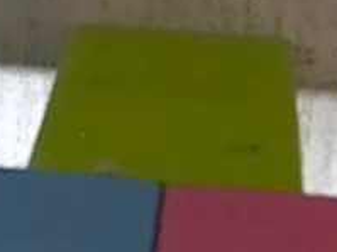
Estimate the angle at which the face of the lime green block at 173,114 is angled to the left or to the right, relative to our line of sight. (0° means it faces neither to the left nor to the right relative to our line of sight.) right by 5 degrees
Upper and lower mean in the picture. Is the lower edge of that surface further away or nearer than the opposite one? nearer
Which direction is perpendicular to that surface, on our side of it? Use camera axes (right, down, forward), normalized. [0.05, -0.82, -0.56]
